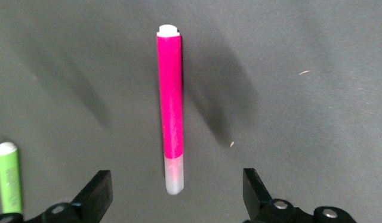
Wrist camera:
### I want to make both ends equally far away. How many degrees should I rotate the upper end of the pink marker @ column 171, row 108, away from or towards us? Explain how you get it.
Ends: upper column 168, row 24; lower column 175, row 194
Axis, lower to upper (right, down, forward): [-0.01, -0.92, -0.40]
Result: turn it away from us by 26 deg

